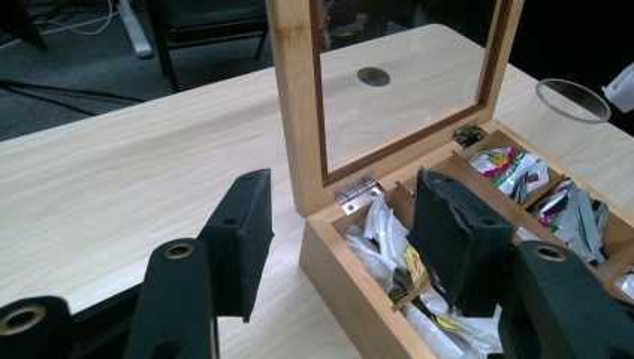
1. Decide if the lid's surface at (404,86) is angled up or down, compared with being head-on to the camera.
down
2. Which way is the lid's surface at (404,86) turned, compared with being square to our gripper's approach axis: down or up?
down
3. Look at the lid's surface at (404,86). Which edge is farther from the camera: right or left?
right
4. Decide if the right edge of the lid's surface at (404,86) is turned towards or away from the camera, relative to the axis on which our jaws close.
away
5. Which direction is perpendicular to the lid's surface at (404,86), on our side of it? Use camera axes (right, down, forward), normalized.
[0.58, 0.43, -0.69]
